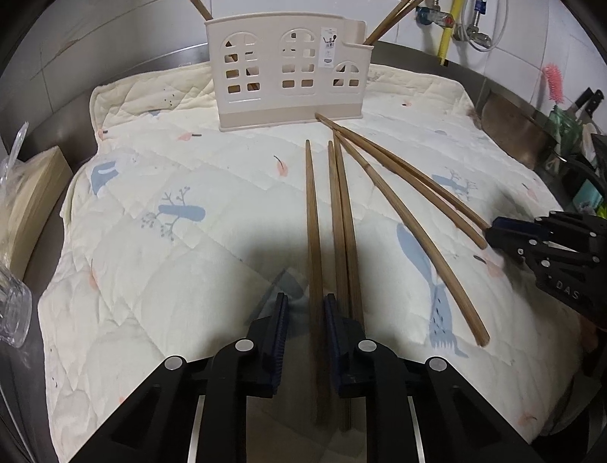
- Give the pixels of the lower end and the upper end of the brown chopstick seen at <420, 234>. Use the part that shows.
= <485, 345> and <336, 134>
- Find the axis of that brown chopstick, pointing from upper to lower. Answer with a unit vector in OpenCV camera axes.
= [0.31, 0.73, -0.61]
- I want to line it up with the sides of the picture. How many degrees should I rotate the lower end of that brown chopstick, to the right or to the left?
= turn it 35 degrees left
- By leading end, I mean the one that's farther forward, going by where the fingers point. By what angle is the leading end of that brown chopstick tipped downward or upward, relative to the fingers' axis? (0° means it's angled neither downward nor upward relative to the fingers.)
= 37 degrees up
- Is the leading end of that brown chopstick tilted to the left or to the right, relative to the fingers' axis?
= left
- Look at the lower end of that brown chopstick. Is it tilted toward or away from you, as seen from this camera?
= toward
